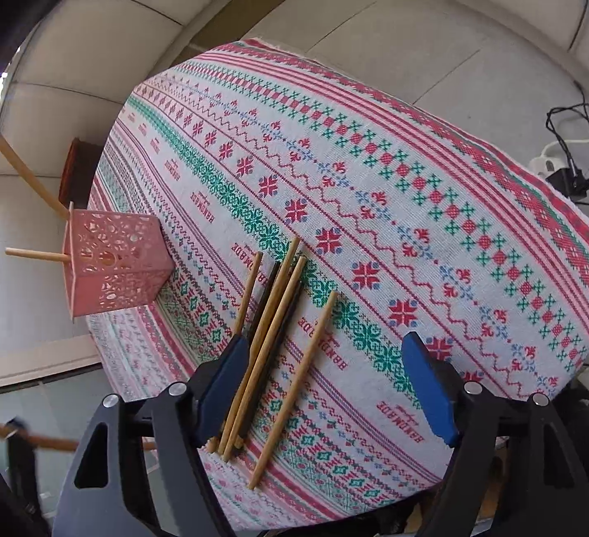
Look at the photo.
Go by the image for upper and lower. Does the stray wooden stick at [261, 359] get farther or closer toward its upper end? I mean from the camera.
Closer
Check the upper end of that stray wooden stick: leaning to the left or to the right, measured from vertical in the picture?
To the right
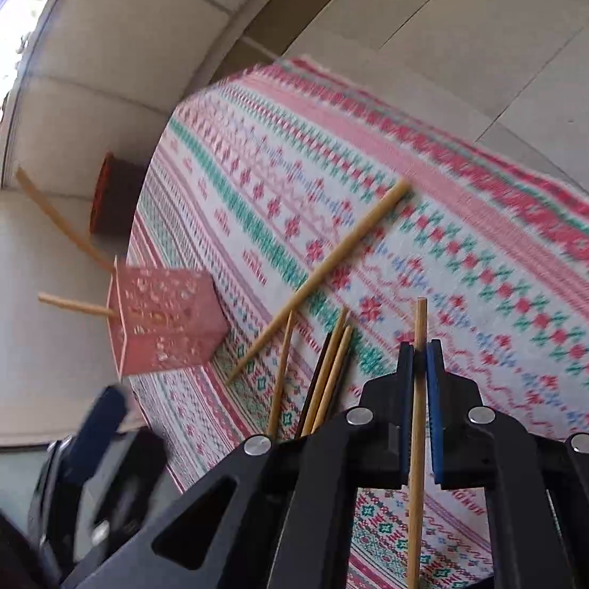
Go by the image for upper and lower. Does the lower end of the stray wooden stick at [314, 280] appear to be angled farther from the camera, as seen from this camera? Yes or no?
Yes
